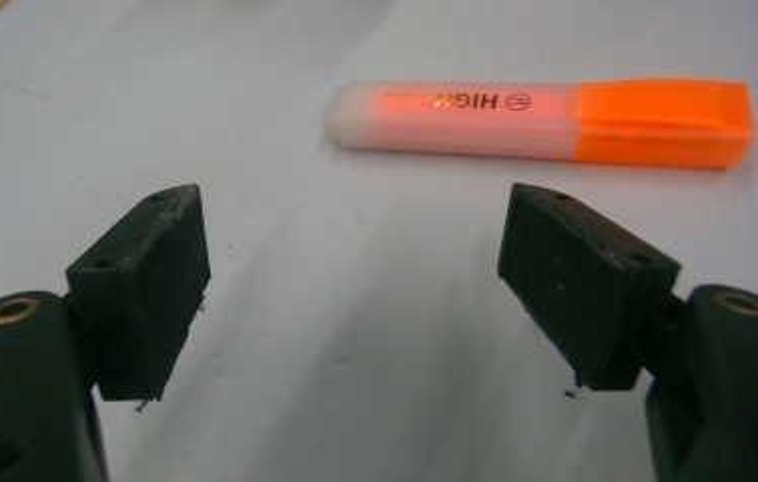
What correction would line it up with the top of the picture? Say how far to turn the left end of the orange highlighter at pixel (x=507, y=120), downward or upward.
Turn it 2 deg down
